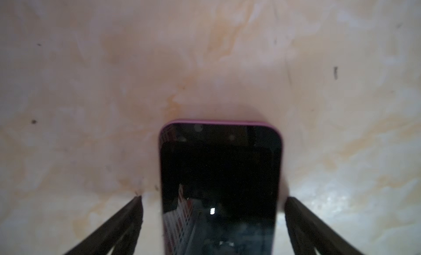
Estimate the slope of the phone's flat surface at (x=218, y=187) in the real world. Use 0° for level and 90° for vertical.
1°.
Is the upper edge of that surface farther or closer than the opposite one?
Closer.
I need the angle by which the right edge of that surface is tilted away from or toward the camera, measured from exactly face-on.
Toward by 3°.
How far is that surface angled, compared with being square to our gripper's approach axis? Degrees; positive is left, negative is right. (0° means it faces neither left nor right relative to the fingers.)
5
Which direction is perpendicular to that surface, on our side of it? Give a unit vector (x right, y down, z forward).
[-0.10, 0.23, -0.97]
